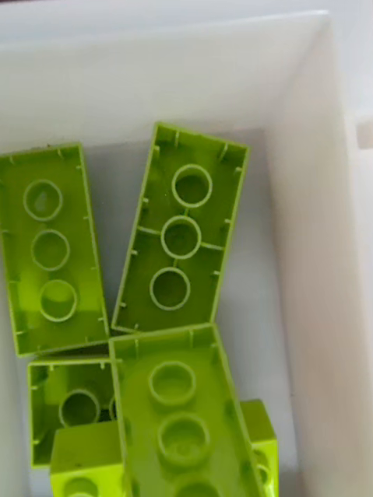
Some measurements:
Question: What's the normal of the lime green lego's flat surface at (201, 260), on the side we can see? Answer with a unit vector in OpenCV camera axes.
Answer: (-0.01, -0.14, -0.99)

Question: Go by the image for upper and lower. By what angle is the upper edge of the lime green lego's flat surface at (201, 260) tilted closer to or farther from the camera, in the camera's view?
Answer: farther by 7 degrees

